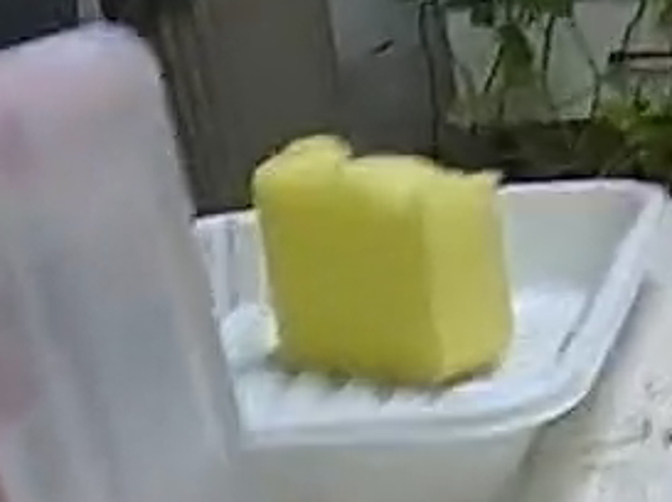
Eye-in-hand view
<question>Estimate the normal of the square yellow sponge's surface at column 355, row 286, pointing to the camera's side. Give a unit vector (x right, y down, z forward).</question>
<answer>[-0.69, 0.20, -0.70]</answer>
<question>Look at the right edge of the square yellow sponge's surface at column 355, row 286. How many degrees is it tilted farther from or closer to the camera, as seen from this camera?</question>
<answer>44° closer to the camera.</answer>
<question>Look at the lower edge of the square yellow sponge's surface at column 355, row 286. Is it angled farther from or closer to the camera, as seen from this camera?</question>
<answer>Farther from the camera.</answer>
